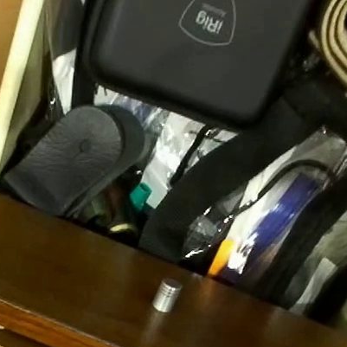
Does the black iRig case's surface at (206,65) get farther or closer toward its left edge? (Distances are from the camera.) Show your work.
Normal (right, down, forward): [0.13, 0.31, -0.94]
Result: Closer.
